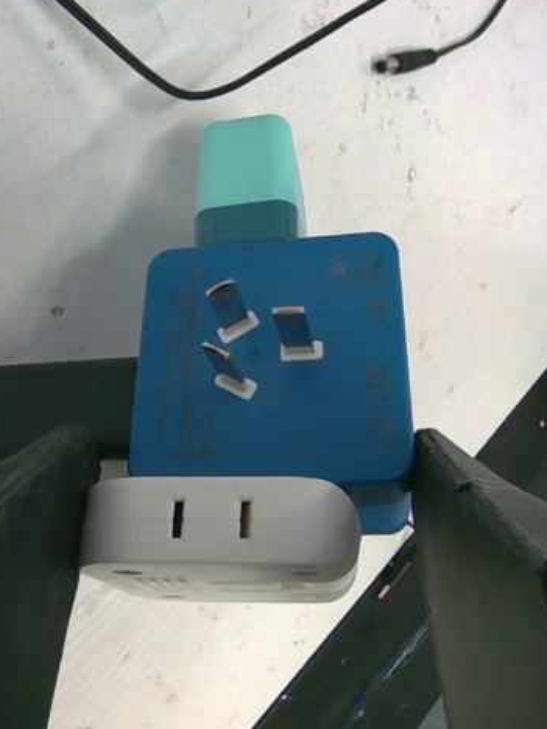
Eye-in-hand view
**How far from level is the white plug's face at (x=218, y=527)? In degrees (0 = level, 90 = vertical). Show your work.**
Normal (right, down, forward): [-0.10, -0.38, -0.92]
Up: [0.65, 0.23, -0.73]
Result: 59°

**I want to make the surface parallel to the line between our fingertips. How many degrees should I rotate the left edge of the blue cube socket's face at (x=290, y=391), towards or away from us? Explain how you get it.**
Normal (right, down, forward): [-0.14, -0.38, -0.91]
Line between the fingertips: [1.00, 0.01, -0.01]
Result: turn it 8° towards us

